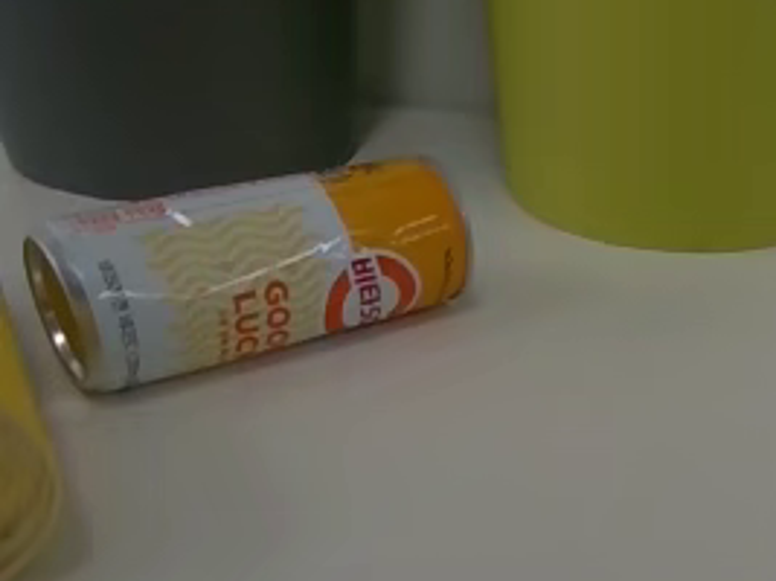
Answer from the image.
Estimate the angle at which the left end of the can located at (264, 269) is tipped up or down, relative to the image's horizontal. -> Down by 13°
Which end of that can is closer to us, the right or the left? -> Left
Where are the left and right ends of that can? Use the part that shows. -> (42, 319) and (467, 223)
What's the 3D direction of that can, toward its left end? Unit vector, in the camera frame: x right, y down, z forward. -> [-0.88, 0.24, -0.41]
